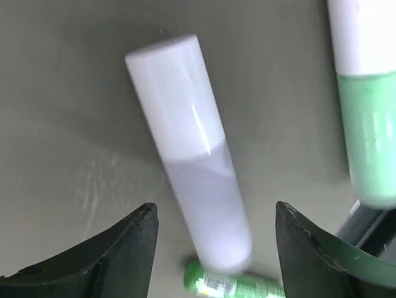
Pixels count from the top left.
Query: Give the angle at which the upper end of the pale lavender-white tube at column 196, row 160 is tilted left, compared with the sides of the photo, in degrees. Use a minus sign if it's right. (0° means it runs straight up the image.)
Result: 18
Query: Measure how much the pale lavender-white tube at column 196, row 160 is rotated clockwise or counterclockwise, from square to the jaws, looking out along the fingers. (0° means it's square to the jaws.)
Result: counterclockwise by 15°
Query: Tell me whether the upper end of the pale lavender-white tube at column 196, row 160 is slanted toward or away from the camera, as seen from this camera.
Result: toward
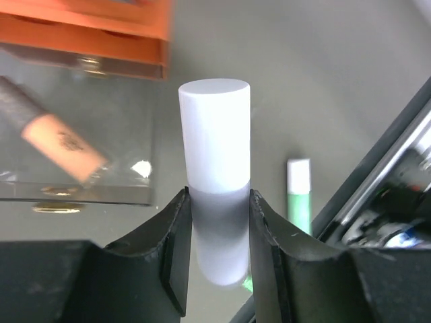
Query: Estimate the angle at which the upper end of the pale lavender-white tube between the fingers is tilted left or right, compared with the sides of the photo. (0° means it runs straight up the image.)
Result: left by 3°
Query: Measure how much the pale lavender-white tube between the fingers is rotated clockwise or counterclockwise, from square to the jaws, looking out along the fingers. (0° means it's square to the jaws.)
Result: counterclockwise by 2°
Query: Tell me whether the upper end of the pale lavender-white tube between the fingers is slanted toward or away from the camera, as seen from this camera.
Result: toward
